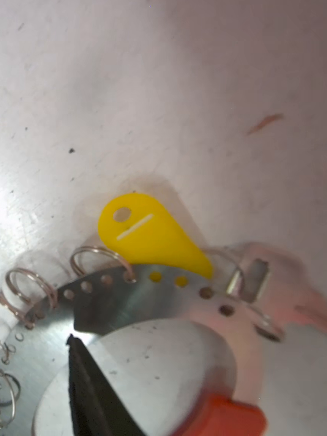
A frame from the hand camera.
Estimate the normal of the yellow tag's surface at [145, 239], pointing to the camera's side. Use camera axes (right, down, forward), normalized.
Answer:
(0.23, 0.37, -0.90)
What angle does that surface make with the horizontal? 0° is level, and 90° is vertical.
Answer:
9°
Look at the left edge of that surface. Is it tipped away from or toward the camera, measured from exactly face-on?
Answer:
toward
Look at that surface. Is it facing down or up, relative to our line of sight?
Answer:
down
